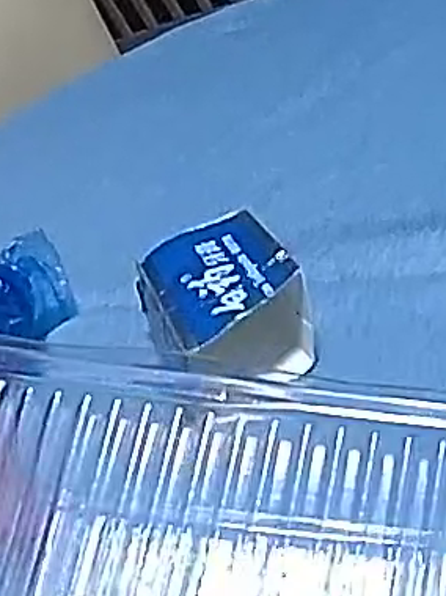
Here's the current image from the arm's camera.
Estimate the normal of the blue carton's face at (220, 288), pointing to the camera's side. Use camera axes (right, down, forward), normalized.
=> (-0.38, -0.76, -0.52)
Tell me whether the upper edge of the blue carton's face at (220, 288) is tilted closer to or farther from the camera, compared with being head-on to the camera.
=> farther
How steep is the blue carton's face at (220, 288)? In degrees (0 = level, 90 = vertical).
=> 4 degrees
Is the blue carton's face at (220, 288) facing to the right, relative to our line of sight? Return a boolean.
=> false
